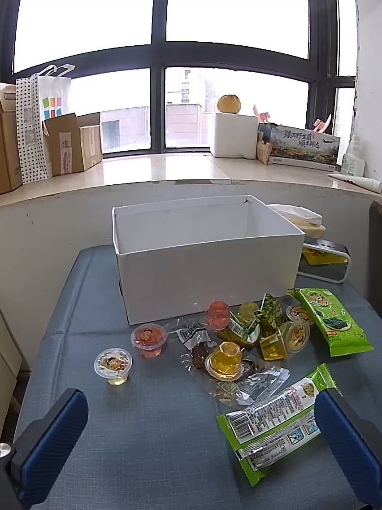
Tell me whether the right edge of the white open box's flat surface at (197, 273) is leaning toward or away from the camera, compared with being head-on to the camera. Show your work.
Normal (right, down, forward): [0.27, 0.45, -0.85]
Result: away from the camera
